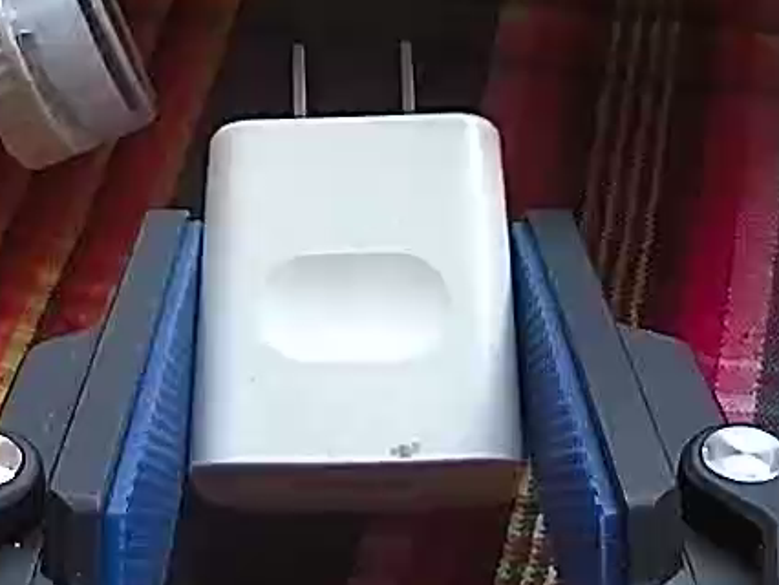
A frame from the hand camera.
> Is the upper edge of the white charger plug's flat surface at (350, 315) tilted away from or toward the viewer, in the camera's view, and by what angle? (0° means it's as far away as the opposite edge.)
22 degrees away from the viewer
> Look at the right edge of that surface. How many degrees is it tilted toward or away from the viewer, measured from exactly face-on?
4 degrees toward the viewer
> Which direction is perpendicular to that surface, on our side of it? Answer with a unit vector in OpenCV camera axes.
x=-0.03, y=-0.38, z=-0.92
